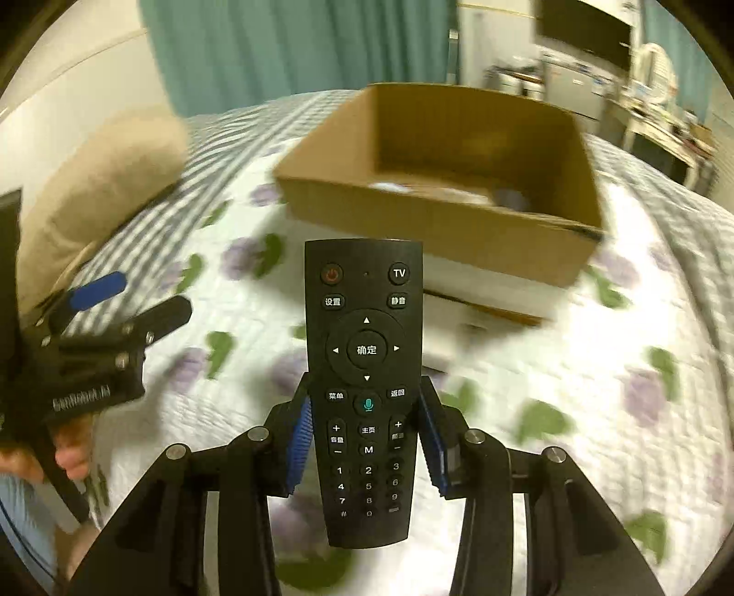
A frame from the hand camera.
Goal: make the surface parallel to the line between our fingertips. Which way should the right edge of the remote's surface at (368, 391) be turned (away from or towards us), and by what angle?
Turn it 2 deg towards us.
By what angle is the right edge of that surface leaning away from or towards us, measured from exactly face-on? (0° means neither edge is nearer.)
3 deg away from us.
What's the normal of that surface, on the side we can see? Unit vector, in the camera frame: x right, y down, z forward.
[0.05, -0.06, -1.00]
